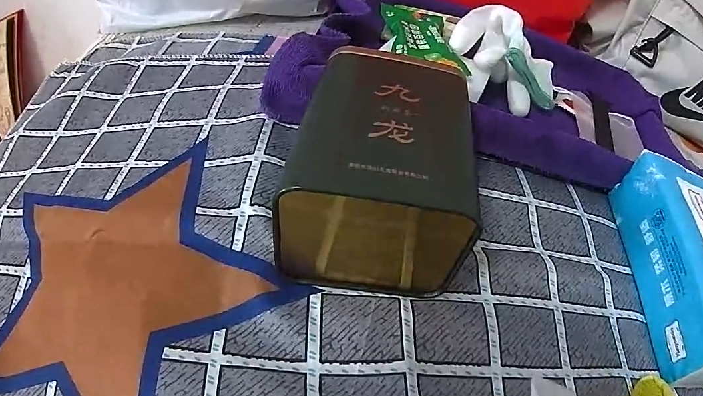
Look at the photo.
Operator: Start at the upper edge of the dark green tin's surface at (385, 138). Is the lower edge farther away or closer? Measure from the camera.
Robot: closer
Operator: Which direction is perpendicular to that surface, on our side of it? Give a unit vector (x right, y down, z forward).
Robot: x=0.12, y=-0.68, z=-0.73
